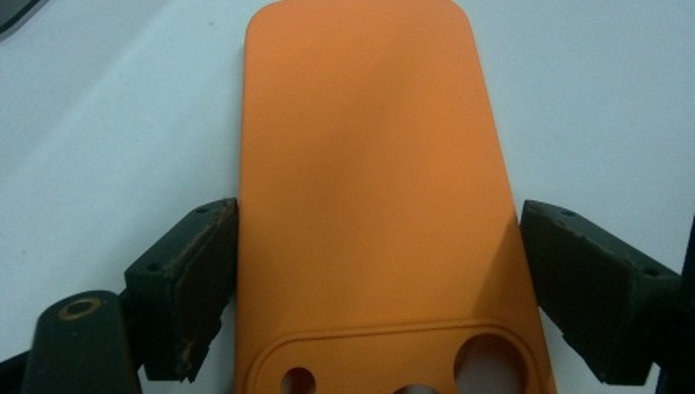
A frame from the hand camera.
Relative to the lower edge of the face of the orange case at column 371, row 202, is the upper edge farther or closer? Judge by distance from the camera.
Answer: farther
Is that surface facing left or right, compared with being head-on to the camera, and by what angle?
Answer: 4° right
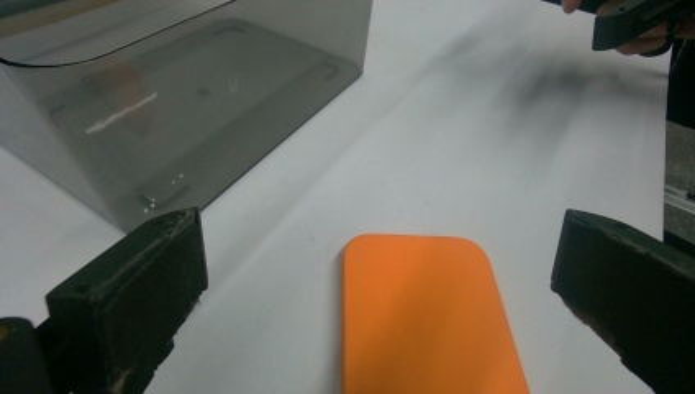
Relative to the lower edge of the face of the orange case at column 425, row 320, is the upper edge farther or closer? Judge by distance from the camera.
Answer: farther
